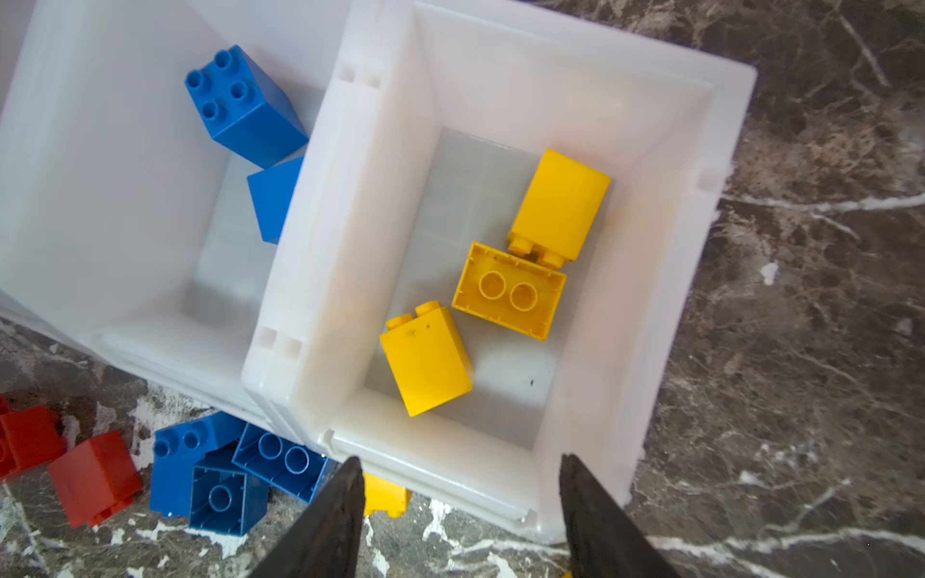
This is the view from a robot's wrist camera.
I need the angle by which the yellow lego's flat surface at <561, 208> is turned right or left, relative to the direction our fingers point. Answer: 6 degrees left.
